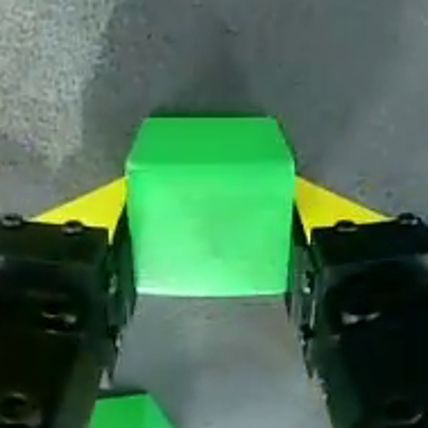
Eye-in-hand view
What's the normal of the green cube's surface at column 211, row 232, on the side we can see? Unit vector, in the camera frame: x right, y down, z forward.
x=0.02, y=0.48, z=-0.88

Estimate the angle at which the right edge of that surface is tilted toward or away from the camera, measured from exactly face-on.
1° away

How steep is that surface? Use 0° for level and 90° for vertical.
1°

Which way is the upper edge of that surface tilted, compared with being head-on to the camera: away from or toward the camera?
toward

